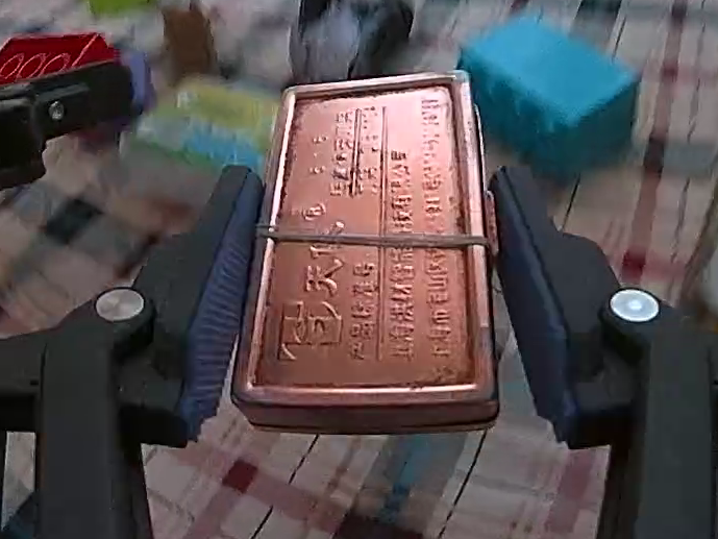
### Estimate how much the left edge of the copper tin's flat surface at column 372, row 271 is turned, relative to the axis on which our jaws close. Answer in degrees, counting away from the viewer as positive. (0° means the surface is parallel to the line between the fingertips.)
6

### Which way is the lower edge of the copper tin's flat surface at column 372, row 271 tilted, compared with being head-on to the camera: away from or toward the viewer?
Toward the viewer

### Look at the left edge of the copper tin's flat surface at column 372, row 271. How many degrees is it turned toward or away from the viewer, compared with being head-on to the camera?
Away from the viewer by 7°

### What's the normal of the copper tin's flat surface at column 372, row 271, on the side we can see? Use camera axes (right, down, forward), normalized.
[-0.12, -0.49, -0.86]

